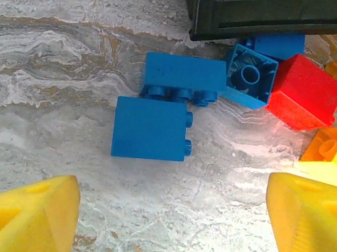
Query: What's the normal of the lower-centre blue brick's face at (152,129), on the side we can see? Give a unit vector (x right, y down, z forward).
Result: [0.19, -0.12, -0.98]
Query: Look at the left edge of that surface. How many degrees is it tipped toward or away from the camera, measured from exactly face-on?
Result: 8 degrees toward.
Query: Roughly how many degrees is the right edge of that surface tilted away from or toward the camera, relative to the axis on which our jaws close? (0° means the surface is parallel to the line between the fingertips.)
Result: 12 degrees away.
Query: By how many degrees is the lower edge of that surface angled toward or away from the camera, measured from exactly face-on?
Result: 6 degrees toward.
